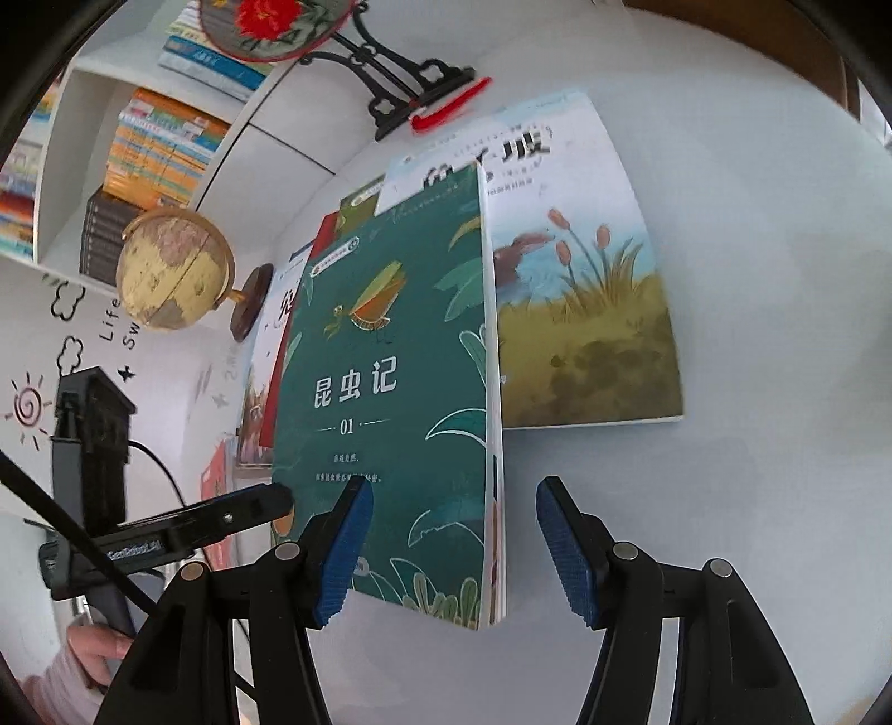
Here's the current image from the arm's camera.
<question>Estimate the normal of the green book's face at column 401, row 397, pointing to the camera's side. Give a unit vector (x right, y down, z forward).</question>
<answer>x=-0.56, y=-0.33, z=-0.76</answer>
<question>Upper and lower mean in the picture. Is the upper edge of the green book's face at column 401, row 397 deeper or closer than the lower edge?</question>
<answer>Deeper</answer>
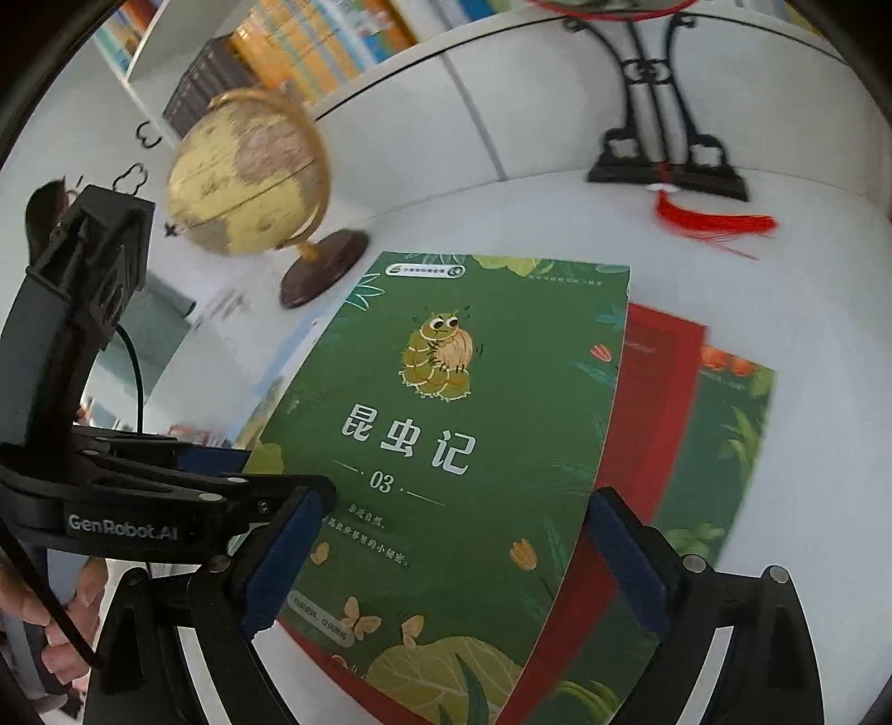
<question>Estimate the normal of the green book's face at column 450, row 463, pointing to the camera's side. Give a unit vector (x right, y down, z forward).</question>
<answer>x=-0.30, y=-0.56, z=-0.77</answer>
